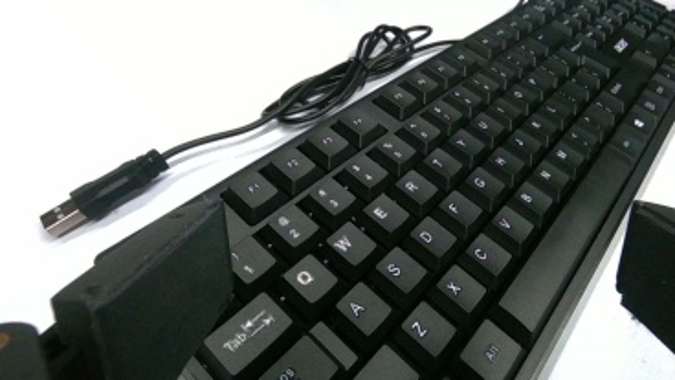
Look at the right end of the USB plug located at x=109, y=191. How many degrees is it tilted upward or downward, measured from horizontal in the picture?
33 deg upward
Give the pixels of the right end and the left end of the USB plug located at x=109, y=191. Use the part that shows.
x=162, y=157 and x=47, y=231
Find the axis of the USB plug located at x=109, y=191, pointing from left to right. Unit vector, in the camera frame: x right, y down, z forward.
(0.69, -0.61, 0.39)
